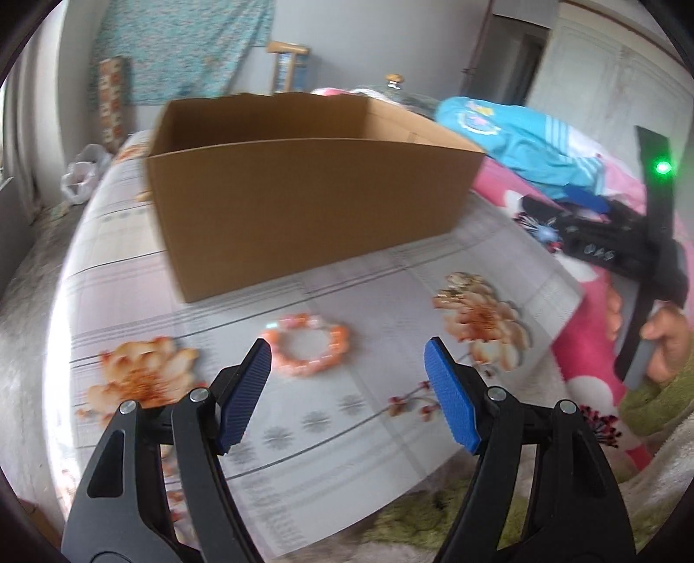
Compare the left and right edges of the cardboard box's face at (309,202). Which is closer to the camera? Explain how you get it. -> Normal (right, down, forward): (0.49, 0.72, -0.48)
Result: left
